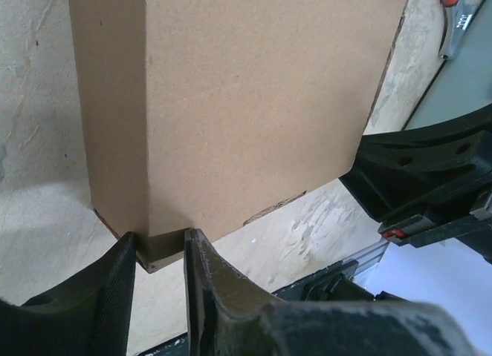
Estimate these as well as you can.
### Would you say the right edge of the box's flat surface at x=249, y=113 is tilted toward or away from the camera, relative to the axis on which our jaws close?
Away

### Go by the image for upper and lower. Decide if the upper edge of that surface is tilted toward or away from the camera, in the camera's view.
Toward

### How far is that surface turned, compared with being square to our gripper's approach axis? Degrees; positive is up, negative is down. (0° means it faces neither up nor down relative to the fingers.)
18

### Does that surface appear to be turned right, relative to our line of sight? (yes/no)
Yes

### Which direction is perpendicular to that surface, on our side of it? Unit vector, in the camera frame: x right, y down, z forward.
(0.73, 0.41, -0.55)

